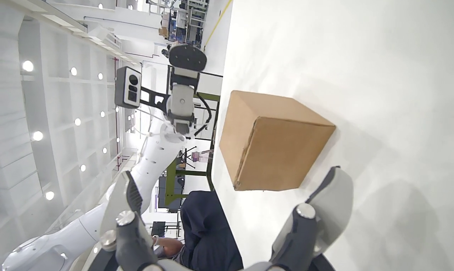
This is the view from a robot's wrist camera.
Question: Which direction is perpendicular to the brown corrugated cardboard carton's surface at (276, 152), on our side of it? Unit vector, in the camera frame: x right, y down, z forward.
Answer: x=0.17, y=0.45, z=-0.87

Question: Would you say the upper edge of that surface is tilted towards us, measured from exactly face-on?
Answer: Yes

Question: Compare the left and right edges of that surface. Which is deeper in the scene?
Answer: Right

